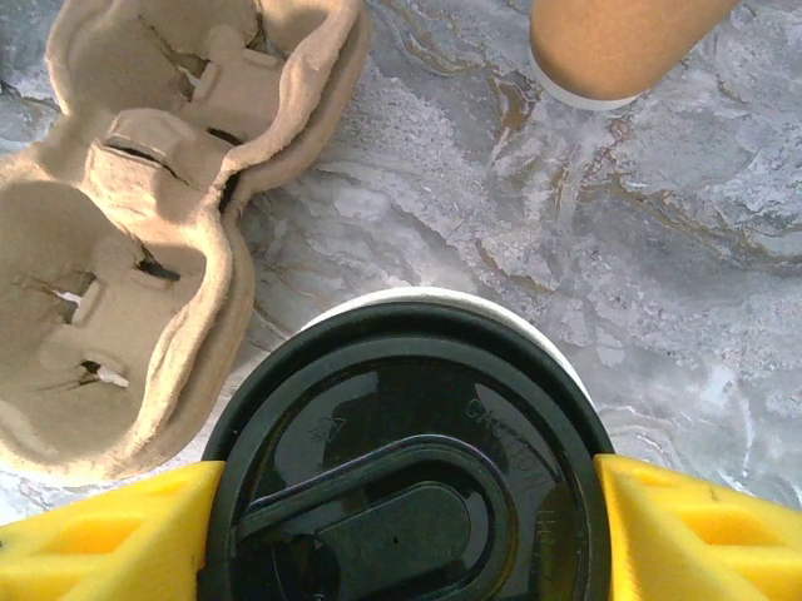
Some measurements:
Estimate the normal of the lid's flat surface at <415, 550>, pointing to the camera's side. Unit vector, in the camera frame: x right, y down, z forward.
[-0.03, -0.22, -0.98]
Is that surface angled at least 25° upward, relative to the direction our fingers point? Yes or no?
yes
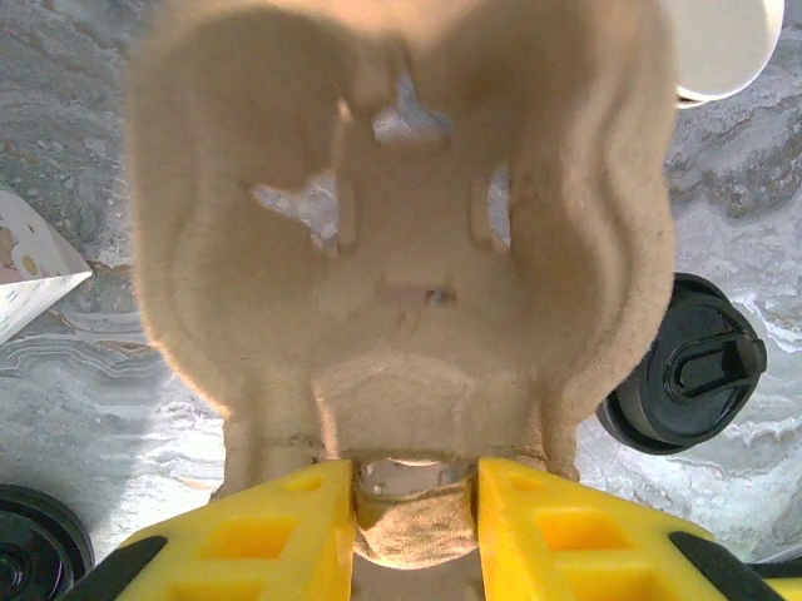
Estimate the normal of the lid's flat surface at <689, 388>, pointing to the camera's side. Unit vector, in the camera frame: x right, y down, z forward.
[0.25, 0.08, -0.96]
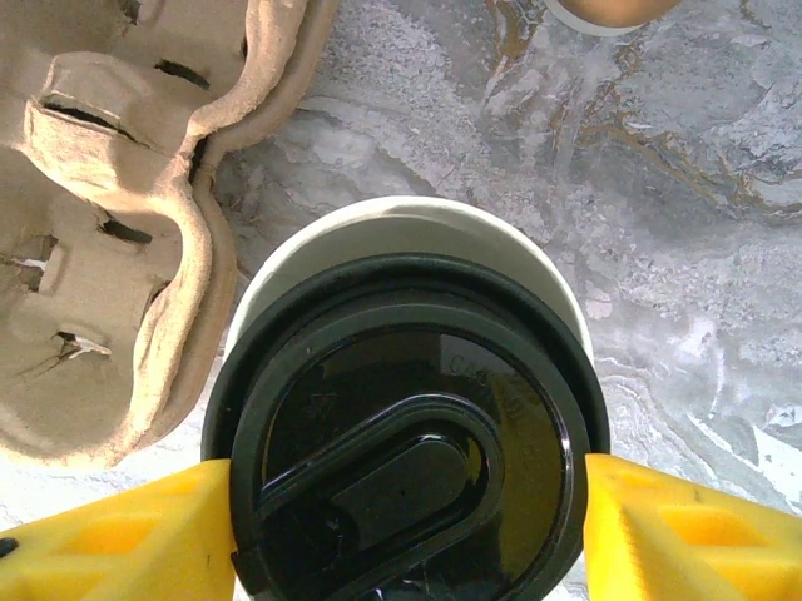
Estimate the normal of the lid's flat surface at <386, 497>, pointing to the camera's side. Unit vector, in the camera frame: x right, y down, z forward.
[0.05, 0.03, -1.00]
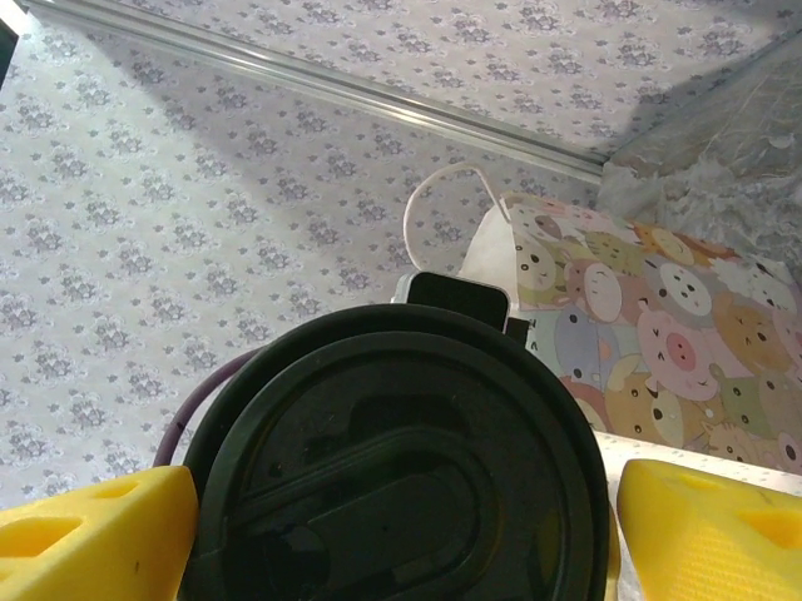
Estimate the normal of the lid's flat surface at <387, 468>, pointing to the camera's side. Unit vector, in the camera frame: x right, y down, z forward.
[0.13, -0.21, -0.97]
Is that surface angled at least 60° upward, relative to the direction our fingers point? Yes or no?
no
